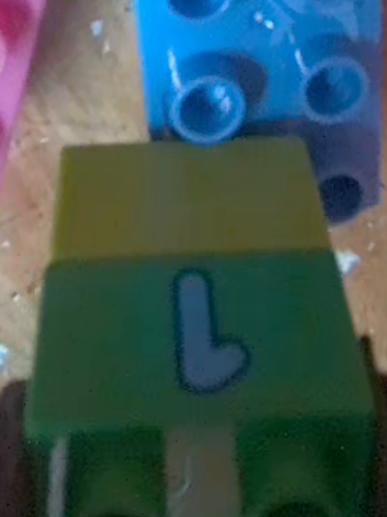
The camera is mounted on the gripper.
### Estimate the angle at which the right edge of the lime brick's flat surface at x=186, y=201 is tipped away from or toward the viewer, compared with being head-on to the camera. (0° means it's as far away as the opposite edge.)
toward by 3°

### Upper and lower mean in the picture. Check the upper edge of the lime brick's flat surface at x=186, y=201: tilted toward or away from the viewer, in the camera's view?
away

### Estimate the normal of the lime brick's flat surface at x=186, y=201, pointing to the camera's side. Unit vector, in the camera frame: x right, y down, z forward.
[-0.03, -0.72, -0.69]

